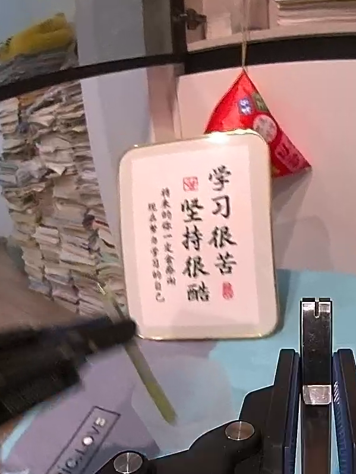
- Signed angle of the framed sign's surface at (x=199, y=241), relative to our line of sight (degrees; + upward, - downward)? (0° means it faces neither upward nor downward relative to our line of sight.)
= -2
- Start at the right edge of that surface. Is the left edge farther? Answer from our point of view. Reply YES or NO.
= YES
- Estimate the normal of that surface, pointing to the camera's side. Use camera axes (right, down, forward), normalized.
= x=-0.34, y=0.01, z=-0.94
